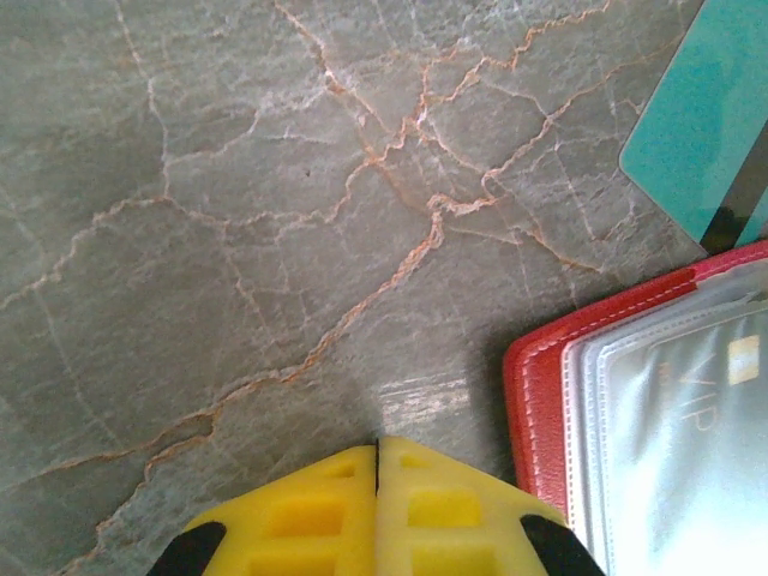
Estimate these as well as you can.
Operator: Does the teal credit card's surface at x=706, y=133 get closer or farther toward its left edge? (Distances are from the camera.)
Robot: Closer.
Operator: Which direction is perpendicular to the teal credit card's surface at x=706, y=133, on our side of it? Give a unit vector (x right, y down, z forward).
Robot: (0.38, 0.19, -0.91)
